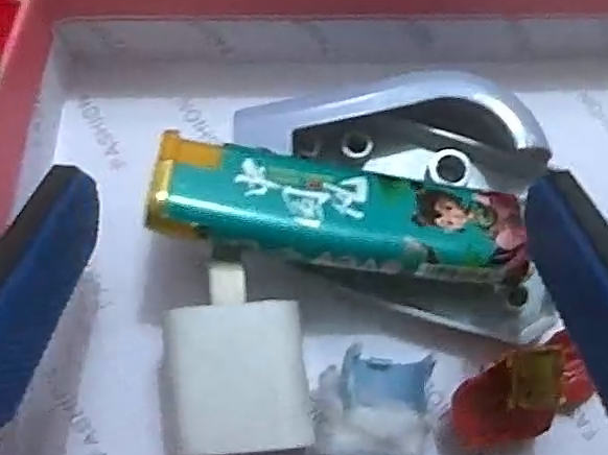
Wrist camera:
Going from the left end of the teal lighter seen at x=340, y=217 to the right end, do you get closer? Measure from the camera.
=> No
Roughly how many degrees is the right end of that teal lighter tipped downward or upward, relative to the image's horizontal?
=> 12° downward
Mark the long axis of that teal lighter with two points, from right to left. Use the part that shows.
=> x=529, y=250 and x=153, y=171
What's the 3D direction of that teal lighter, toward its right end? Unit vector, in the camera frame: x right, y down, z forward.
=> x=0.96, y=0.22, z=0.16
